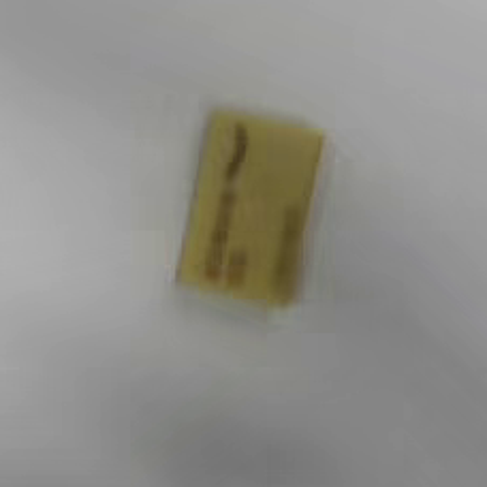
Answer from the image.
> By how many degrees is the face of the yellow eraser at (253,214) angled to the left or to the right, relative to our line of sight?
5° right
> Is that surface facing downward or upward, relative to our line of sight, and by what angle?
4° up
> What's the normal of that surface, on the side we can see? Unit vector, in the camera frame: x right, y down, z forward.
x=0.07, y=-0.05, z=-1.00
